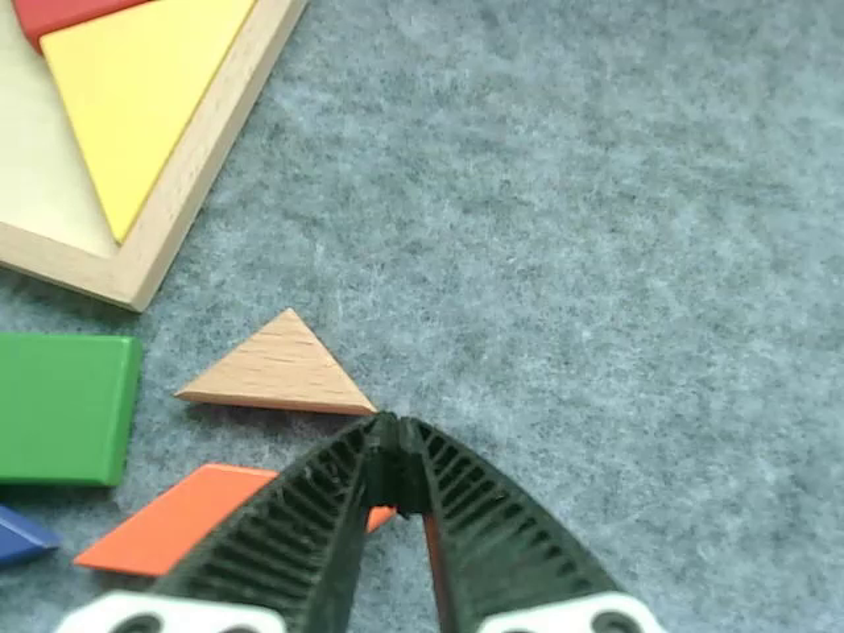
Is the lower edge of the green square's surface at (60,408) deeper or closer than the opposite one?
Closer

